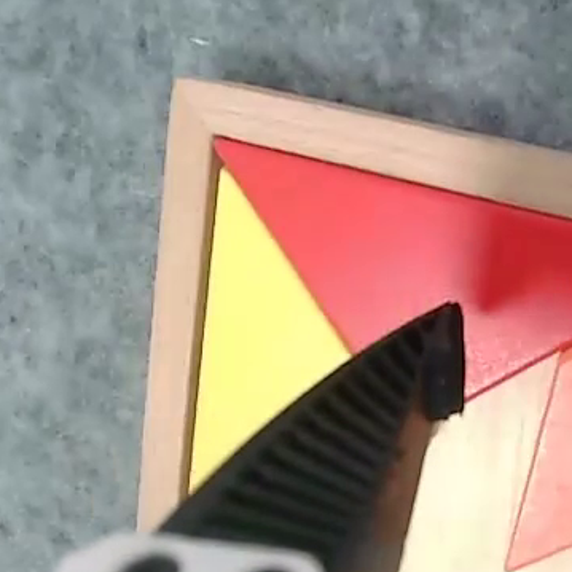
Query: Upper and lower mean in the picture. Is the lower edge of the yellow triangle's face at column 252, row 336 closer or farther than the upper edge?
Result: farther
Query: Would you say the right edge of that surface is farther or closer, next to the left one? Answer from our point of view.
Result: closer
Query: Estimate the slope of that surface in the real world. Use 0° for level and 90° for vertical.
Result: 1 degree
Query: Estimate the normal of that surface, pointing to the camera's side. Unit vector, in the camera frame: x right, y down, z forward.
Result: (-0.52, 0.29, -0.81)
